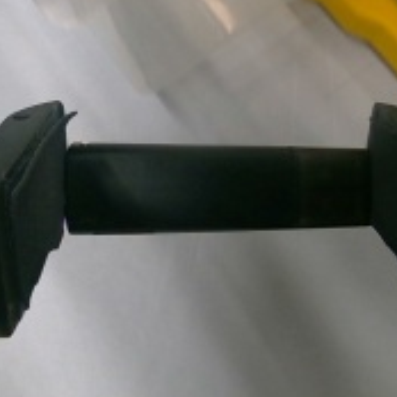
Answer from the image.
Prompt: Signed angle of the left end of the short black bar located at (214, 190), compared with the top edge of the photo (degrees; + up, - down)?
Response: 1

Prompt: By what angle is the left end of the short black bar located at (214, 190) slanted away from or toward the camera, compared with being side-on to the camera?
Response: 7 degrees toward

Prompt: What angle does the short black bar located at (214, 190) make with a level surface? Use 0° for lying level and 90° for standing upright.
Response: 4 degrees

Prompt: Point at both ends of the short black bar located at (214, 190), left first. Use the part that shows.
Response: (65, 187) and (369, 192)

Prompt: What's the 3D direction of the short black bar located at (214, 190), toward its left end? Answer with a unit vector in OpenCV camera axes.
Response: (-1.00, -0.01, -0.08)

